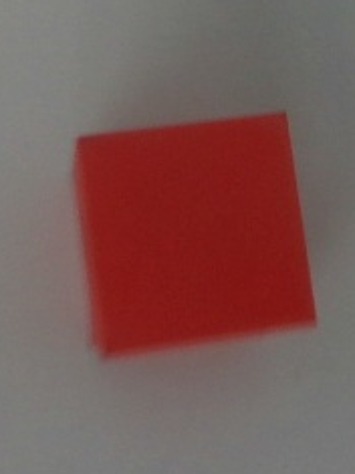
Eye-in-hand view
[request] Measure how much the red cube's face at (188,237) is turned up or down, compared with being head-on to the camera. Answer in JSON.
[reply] {"direction": "up", "degrees": 8}
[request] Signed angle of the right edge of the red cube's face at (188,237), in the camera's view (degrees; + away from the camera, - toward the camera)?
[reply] 7
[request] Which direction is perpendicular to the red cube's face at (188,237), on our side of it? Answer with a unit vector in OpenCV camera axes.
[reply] (0.11, -0.13, -0.99)
